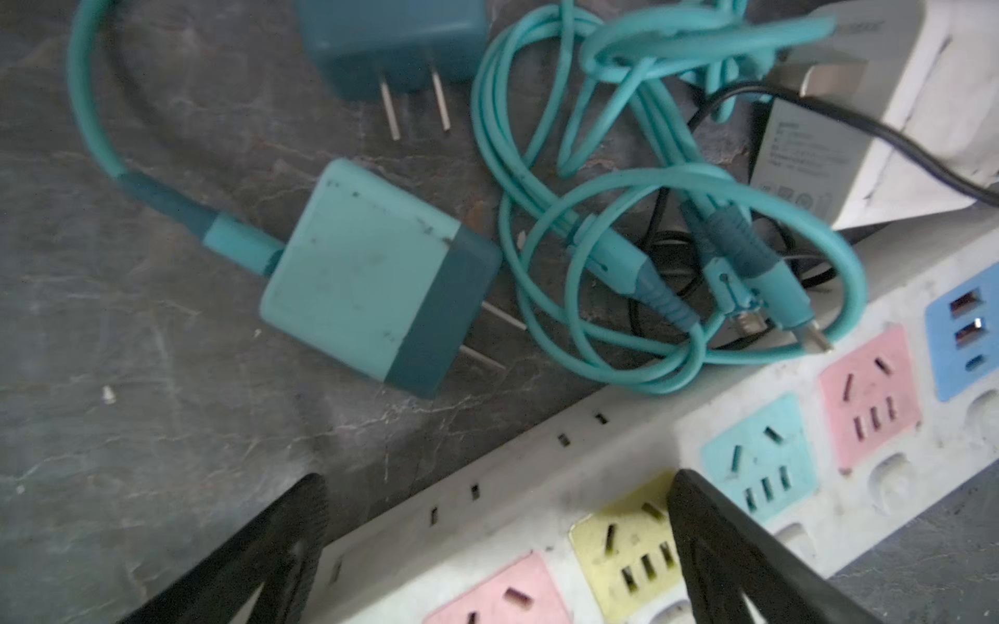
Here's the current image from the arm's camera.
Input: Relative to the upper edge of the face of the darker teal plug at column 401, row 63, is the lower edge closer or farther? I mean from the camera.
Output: Farther
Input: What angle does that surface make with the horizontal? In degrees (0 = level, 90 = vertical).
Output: 86°
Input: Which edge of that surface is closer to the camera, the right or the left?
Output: Left
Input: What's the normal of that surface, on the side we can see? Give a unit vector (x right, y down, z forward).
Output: [0.25, 0.96, 0.13]
